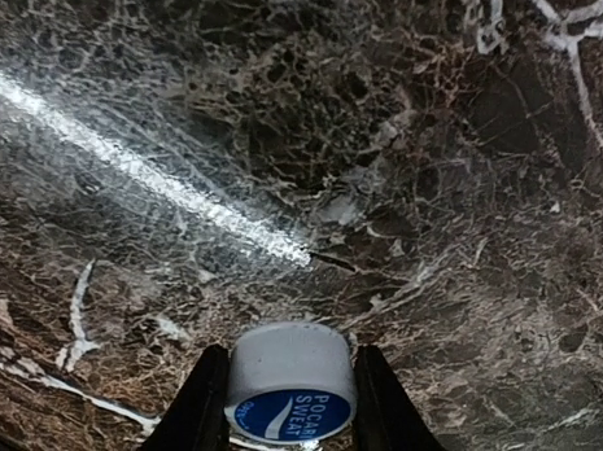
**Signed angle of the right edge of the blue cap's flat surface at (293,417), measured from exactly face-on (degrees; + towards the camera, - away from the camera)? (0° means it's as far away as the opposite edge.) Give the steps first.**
Normal (right, down, forward): (0.06, 0.50, -0.86)
Result: -5

